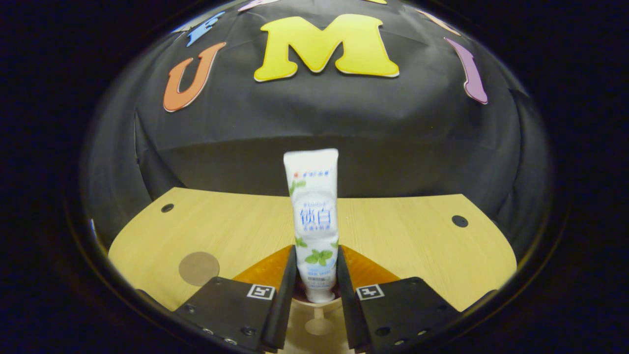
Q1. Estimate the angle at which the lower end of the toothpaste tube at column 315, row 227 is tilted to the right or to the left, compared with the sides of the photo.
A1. right by 3°

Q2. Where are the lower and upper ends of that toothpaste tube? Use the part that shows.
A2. column 320, row 303 and column 311, row 149

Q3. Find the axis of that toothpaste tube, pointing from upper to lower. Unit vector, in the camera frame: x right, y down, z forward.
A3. x=0.04, y=1.00, z=-0.03

